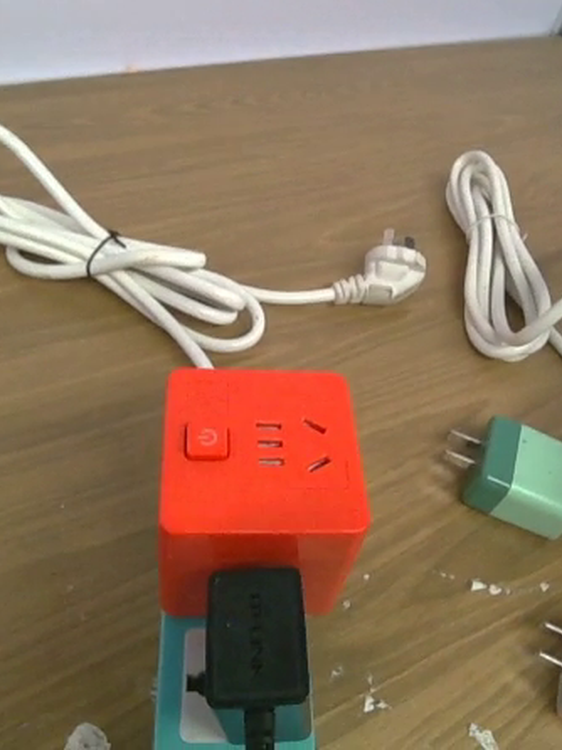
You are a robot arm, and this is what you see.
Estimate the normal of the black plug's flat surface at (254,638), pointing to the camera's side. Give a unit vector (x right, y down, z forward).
x=0.18, y=-0.62, z=-0.76

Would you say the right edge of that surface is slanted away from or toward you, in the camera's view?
Away

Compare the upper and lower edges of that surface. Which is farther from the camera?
Upper

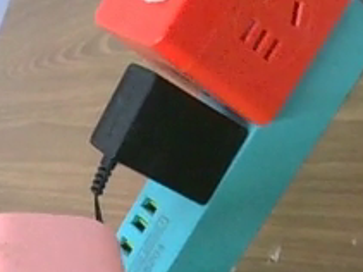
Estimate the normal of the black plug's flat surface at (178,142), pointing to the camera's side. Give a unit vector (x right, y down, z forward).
x=0.46, y=0.25, z=-0.85

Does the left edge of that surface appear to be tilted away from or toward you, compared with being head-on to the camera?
Toward

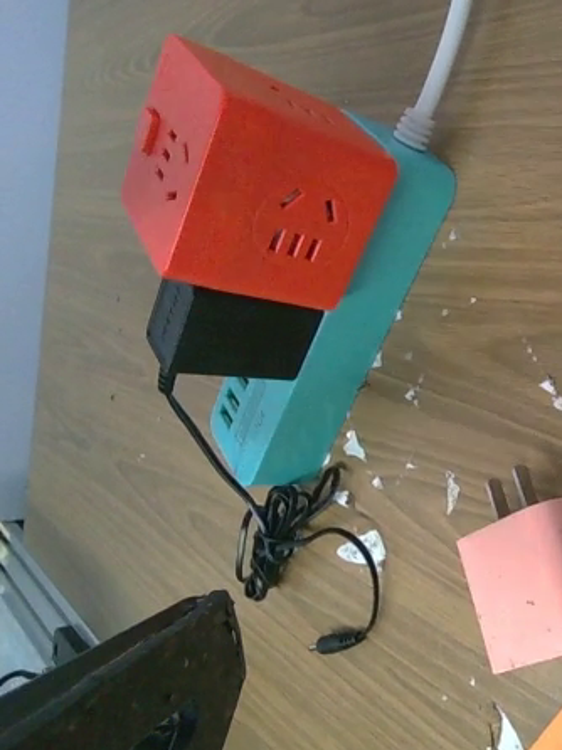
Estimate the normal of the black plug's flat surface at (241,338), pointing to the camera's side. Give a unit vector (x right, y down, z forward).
x=0.35, y=0.60, z=-0.72

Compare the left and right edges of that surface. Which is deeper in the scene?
Right

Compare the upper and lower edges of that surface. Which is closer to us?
Upper

